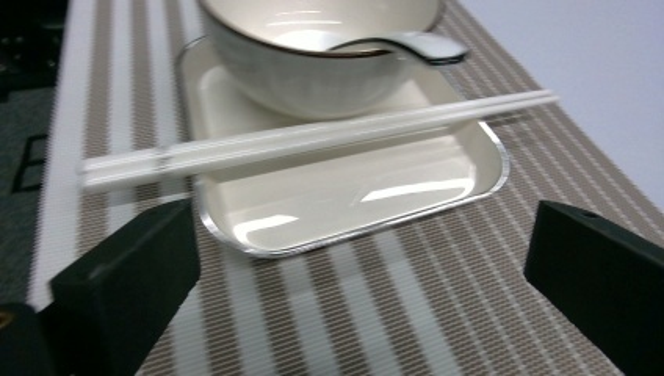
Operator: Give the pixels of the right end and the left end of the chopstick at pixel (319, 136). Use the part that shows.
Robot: (556, 95) and (79, 179)
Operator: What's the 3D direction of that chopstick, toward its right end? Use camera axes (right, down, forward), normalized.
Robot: [0.93, -0.21, 0.31]
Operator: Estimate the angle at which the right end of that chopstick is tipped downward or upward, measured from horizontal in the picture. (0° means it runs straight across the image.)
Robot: upward by 10°
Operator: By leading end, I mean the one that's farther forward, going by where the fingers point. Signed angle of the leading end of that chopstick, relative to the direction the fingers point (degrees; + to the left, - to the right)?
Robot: -69
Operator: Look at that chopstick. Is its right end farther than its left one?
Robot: yes
